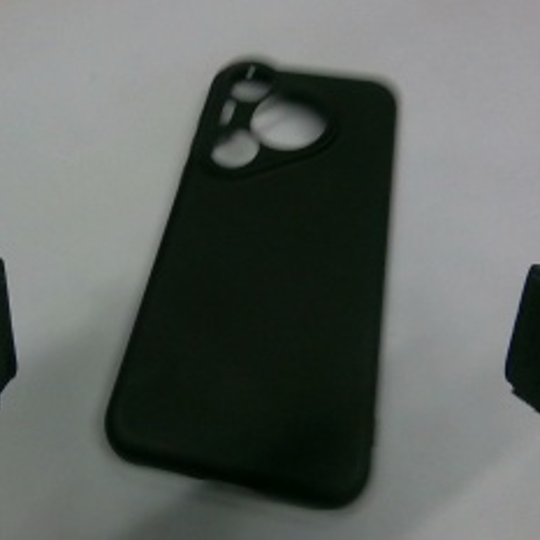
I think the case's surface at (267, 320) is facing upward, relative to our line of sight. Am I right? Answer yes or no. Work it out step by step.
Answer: Normal (right, down, forward): (0.04, -0.46, -0.89)
Result: Yes
